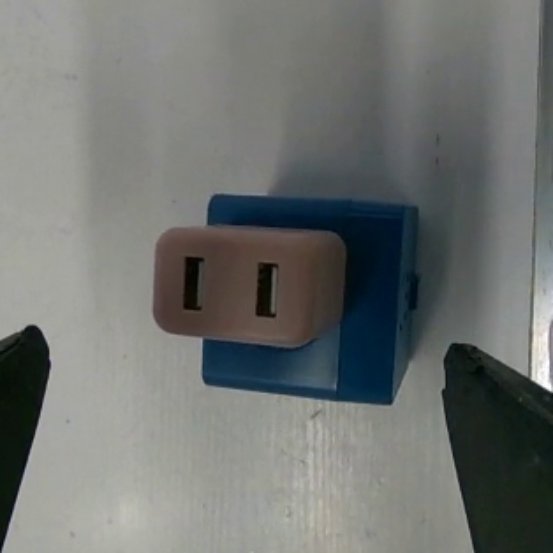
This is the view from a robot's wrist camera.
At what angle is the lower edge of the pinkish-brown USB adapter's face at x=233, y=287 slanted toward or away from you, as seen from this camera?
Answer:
5° away.
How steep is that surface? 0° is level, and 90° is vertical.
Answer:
1°.
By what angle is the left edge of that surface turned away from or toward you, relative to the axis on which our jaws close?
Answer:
15° away.
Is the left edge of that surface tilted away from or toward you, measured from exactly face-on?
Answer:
Away.
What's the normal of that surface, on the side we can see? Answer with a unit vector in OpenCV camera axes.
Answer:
x=-0.26, y=0.07, z=-0.96
